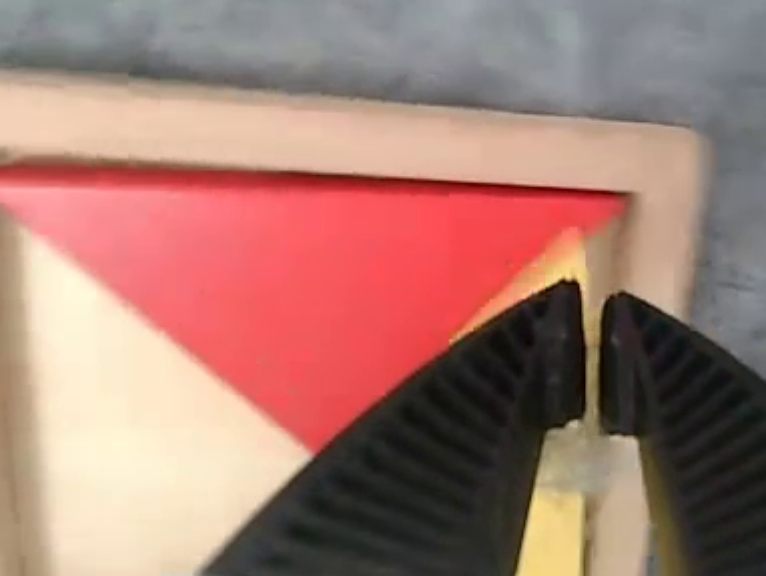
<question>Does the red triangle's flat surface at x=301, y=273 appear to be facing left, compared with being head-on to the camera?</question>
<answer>yes</answer>
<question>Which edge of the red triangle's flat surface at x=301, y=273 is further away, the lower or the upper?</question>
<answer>lower</answer>
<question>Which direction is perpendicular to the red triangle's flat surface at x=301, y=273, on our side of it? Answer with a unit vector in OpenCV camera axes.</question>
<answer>[-0.08, 0.42, -0.91]</answer>
